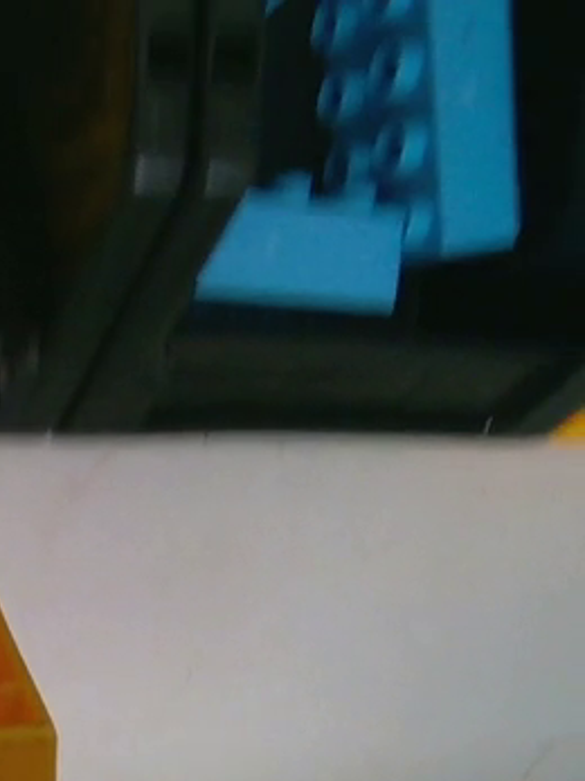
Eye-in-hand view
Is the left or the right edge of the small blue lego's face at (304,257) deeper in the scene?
right
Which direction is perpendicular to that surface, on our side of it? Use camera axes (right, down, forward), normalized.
(0.62, -0.07, -0.78)
